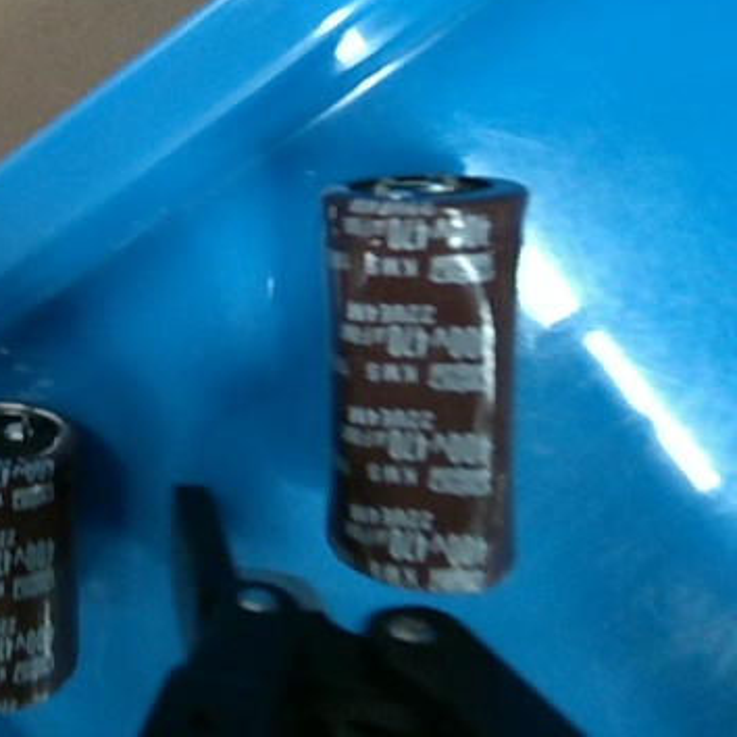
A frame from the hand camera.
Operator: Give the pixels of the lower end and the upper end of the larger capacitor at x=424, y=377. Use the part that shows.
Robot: x=433, y=593 and x=416, y=176
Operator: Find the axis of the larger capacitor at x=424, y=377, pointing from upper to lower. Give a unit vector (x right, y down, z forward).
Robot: (0.03, 0.94, 0.33)
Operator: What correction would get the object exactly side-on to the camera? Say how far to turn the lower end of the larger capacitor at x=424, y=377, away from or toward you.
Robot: turn it toward me by 21°
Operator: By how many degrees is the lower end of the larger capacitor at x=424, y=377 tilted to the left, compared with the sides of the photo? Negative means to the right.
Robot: -2
